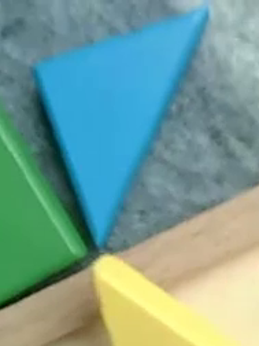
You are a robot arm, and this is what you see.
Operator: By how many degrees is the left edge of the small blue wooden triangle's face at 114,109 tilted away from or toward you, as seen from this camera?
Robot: 7 degrees away.
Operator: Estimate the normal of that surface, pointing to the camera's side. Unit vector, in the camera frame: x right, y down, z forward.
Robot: x=-0.09, y=-0.05, z=-0.99
